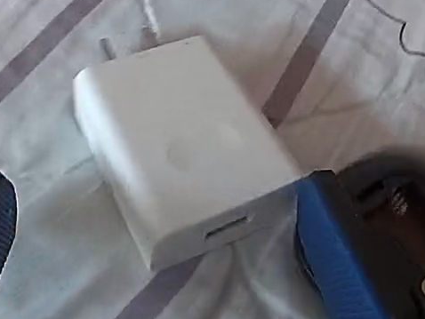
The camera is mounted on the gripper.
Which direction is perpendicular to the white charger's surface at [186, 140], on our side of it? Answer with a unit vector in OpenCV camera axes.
x=0.14, y=-0.50, z=-0.85
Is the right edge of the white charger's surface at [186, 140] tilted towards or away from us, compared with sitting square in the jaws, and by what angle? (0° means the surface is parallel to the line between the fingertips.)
away by 2 degrees
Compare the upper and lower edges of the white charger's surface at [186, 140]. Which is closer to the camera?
lower
